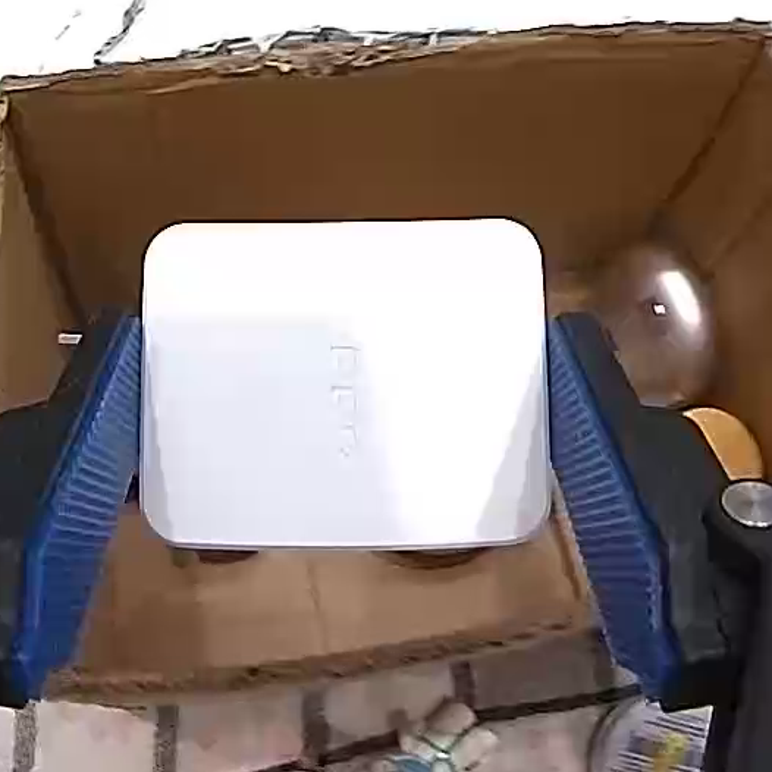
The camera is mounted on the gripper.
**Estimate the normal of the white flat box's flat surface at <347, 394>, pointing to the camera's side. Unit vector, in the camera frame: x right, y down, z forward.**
[0.05, 0.15, -0.99]

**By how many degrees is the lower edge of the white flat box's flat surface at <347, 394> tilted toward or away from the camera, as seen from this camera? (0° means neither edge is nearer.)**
9 deg away

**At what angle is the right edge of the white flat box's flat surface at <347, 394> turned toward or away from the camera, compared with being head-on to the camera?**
0 deg

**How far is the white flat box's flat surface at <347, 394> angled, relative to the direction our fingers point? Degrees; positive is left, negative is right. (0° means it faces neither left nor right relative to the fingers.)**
1

